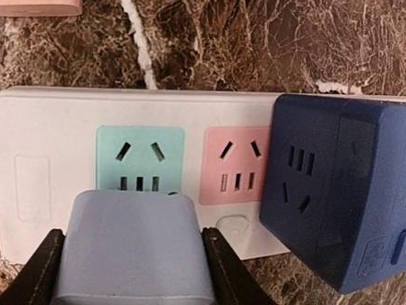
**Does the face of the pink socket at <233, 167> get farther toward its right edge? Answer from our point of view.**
Yes

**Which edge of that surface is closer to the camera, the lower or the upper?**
Upper

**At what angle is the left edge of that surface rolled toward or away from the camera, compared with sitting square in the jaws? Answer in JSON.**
{"direction": "toward", "degrees": 6}

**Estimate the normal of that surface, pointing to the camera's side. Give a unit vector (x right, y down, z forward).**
x=0.30, y=0.26, z=-0.92

